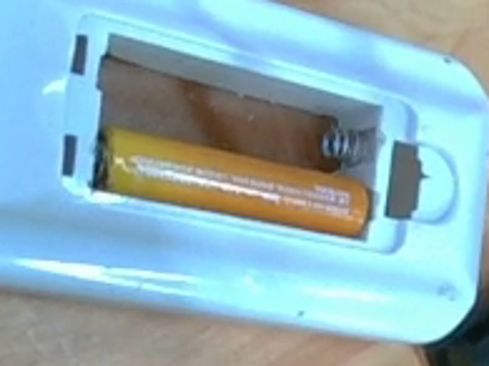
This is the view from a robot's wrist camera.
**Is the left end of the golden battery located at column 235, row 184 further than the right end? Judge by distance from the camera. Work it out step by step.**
Ends: left column 99, row 157; right column 369, row 211
Axis, right to left (right, down, forward): (-0.90, -0.17, -0.41)
Result: Nope.

